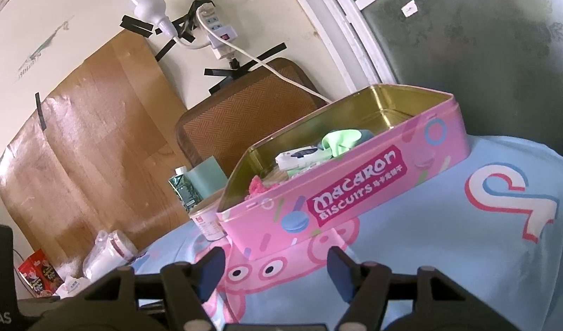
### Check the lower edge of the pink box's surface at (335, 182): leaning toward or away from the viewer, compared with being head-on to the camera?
Away

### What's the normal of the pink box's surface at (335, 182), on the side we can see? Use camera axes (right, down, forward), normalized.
(-0.02, 0.31, -0.95)

